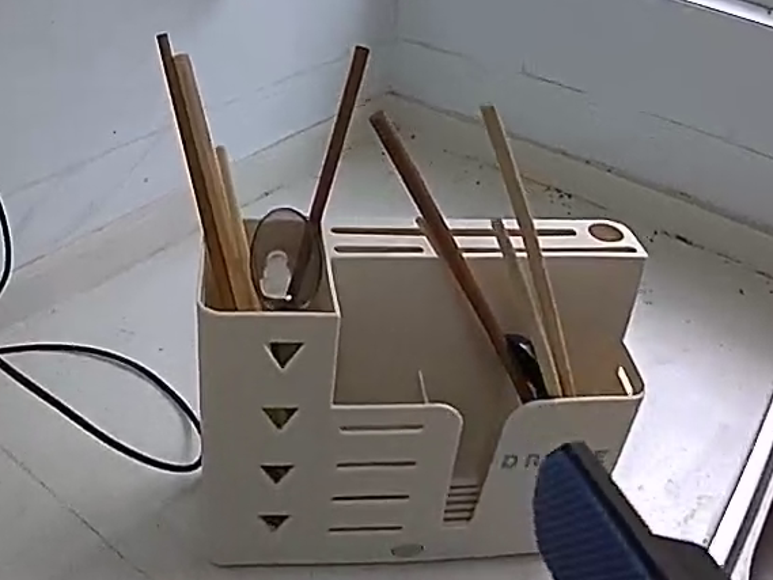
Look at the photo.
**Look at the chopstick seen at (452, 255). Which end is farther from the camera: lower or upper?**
Lower

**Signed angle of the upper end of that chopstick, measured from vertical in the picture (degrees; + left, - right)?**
28

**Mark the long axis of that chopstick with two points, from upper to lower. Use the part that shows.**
(373, 113) and (526, 398)

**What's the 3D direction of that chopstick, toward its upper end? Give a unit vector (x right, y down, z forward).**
(-0.46, -0.79, -0.41)

